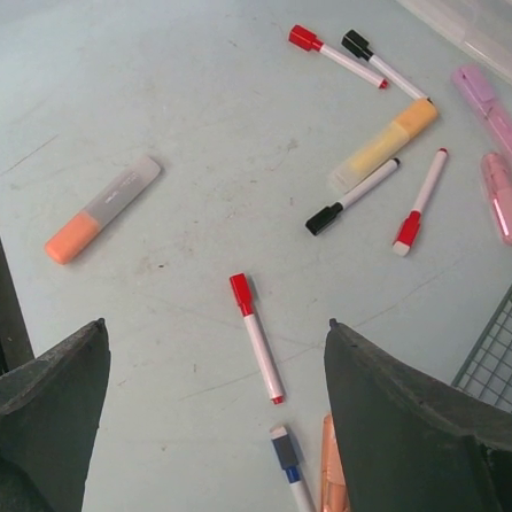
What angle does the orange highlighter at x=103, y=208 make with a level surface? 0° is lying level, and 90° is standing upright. 6 degrees.
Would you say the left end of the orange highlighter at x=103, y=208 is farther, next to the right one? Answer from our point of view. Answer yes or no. No.
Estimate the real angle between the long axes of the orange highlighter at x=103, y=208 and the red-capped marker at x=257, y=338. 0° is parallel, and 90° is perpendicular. 57 degrees.
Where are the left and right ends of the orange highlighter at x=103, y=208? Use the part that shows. x=51, y=258 and x=154, y=160
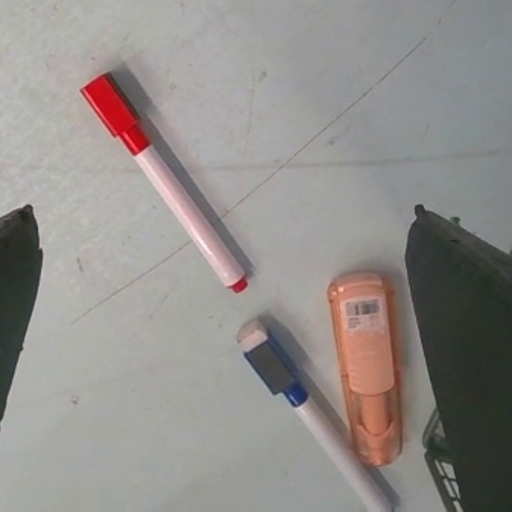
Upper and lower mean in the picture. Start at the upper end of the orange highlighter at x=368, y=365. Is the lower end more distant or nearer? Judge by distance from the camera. More distant.
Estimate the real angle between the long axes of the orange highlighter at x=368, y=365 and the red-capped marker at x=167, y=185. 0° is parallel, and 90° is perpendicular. 25 degrees.
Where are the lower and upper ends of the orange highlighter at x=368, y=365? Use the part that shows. x=380, y=465 and x=357, y=272
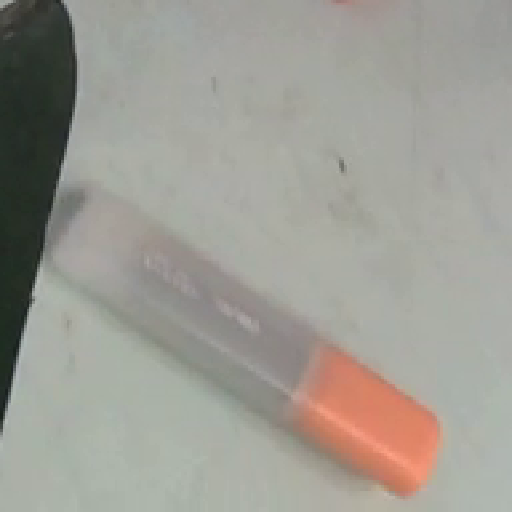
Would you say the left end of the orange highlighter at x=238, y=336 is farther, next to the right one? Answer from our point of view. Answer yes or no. No.
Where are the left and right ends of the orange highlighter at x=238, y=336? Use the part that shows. x=50, y=210 and x=433, y=465
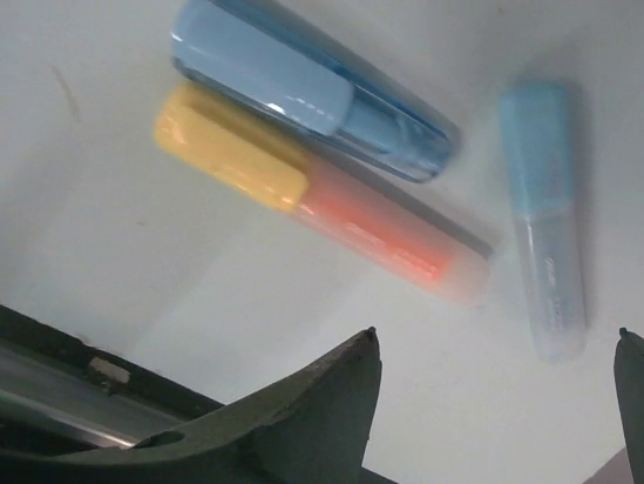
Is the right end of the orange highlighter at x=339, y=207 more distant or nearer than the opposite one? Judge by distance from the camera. More distant.
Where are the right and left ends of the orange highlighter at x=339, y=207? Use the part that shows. x=481, y=289 and x=163, y=106
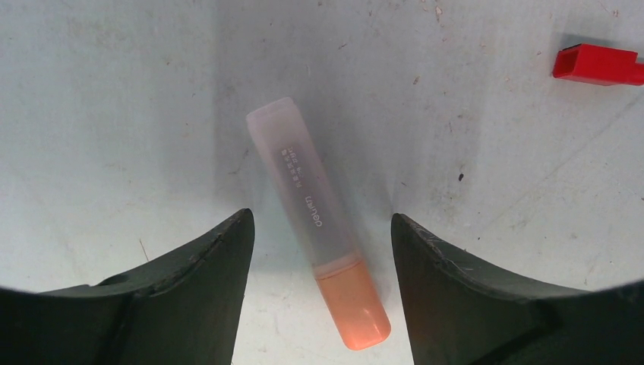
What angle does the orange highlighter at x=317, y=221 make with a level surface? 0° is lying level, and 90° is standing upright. 4 degrees.
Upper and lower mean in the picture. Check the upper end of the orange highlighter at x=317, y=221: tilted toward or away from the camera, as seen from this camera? Toward.
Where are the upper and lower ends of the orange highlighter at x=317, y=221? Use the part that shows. x=266, y=105 and x=372, y=345
